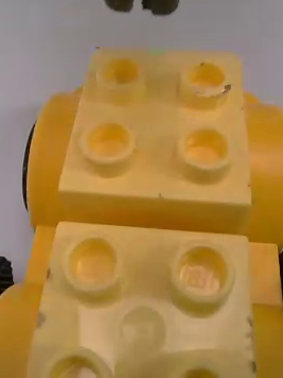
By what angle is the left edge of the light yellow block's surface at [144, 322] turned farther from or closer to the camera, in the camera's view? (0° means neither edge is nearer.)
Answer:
1° farther from the camera
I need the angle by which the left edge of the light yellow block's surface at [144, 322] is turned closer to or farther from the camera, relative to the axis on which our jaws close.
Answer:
1° farther from the camera
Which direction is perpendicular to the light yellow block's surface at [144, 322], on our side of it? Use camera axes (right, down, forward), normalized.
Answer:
(-0.03, -0.40, -0.92)
